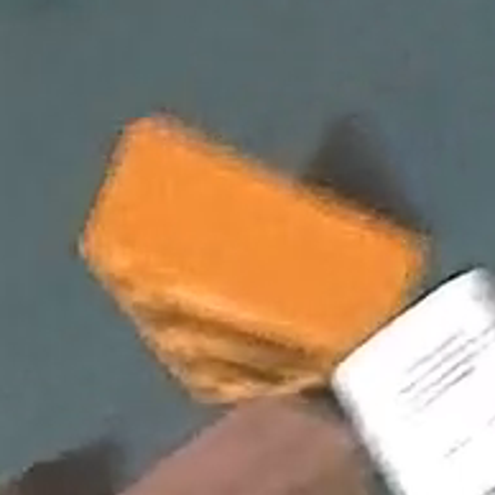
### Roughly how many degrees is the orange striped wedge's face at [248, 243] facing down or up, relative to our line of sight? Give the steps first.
Normal (right, down, forward): [0.23, -0.51, -0.83]
Result: 32° up

